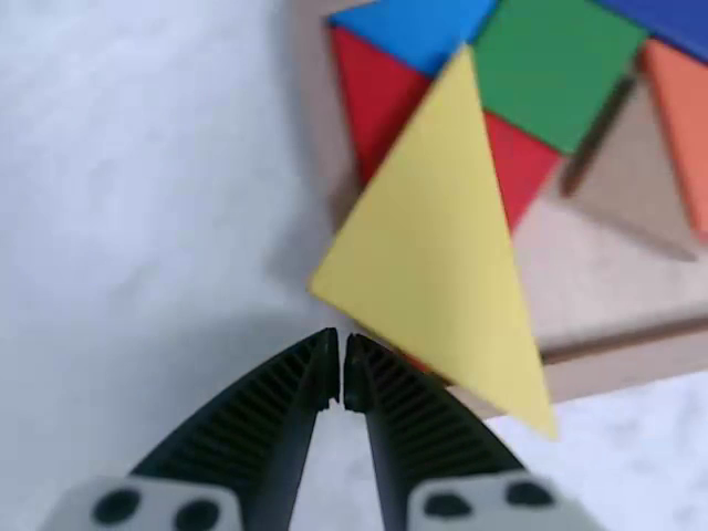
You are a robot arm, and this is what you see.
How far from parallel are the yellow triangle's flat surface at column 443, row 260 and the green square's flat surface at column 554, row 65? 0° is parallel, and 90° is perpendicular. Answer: 6 degrees
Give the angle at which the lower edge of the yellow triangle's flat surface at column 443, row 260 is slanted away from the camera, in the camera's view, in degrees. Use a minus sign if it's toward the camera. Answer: -1
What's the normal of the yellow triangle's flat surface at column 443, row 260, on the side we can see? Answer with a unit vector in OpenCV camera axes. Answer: x=-0.03, y=-0.01, z=-1.00
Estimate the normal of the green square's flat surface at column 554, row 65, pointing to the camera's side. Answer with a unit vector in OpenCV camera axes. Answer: x=-0.13, y=-0.01, z=-0.99
